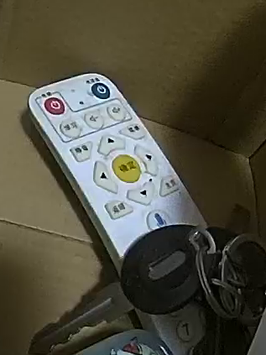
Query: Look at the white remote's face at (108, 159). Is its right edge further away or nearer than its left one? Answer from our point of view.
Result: Further away
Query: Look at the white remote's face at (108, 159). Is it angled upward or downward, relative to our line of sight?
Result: Up
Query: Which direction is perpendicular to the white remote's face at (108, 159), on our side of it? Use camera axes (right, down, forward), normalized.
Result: [0.36, -0.48, -0.80]
